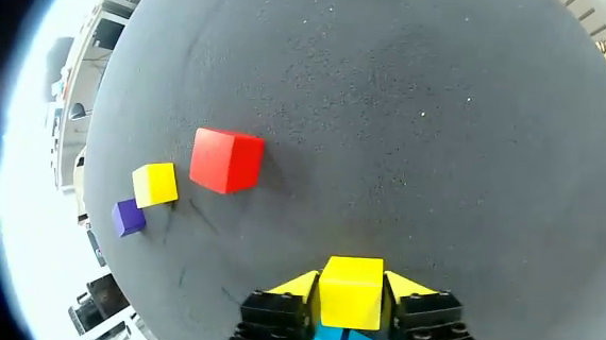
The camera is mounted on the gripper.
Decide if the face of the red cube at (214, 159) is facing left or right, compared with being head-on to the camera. left
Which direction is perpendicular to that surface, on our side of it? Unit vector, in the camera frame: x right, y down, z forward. (-0.36, 0.05, -0.93)
